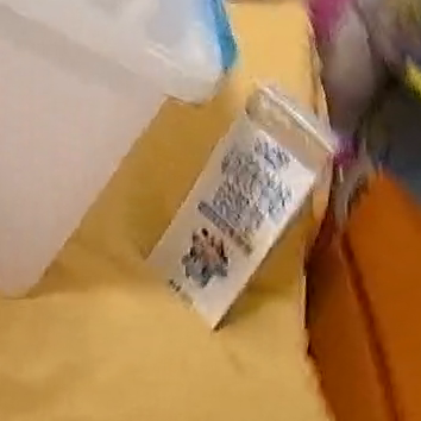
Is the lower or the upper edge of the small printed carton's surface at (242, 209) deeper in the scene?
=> Lower.
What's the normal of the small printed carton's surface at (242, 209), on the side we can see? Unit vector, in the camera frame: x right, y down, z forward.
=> (-0.25, 0.20, -0.95)
